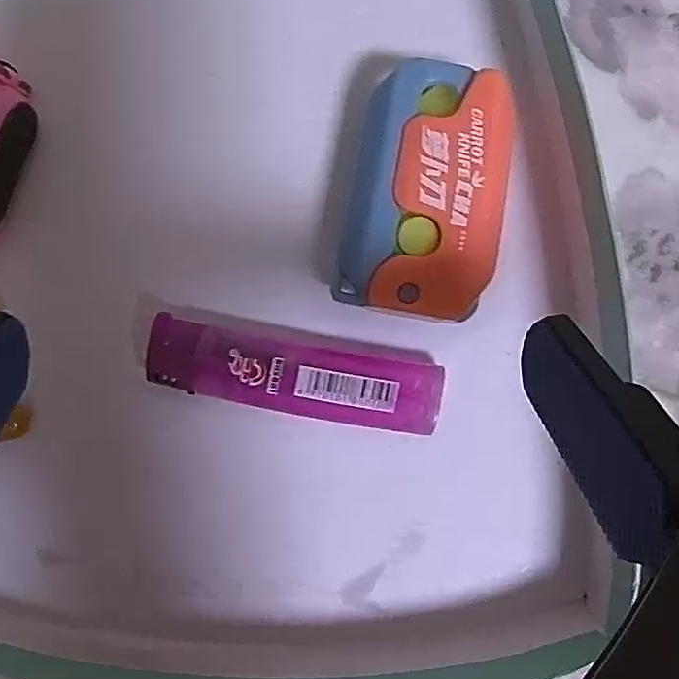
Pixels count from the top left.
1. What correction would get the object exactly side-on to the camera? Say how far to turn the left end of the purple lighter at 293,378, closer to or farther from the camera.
Turn it 6° closer to the camera.
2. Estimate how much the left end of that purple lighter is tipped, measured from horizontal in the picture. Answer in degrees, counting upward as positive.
11
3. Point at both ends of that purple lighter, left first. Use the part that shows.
147,344 and 440,403
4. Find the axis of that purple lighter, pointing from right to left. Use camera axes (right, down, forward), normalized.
(-0.98, -0.19, 0.03)
